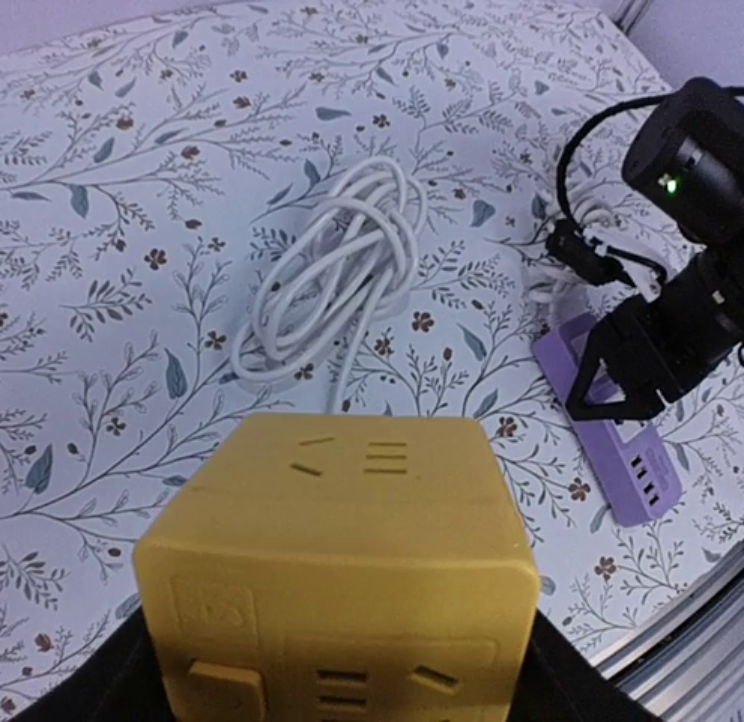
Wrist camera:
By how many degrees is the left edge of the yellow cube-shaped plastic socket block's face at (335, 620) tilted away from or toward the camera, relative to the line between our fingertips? 6 deg away from the camera
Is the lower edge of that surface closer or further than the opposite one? further
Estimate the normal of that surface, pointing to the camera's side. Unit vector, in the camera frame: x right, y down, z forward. [-0.04, 0.18, -0.98]
